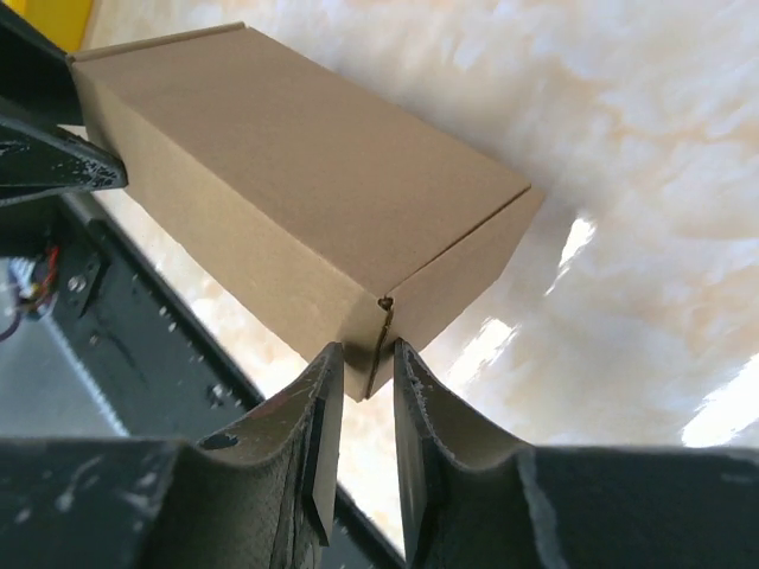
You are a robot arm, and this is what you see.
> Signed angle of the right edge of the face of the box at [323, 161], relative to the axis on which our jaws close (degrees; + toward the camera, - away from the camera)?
-6
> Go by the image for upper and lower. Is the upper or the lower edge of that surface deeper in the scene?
Upper.
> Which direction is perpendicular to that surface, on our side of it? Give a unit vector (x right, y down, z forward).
[0.12, -0.65, -0.75]
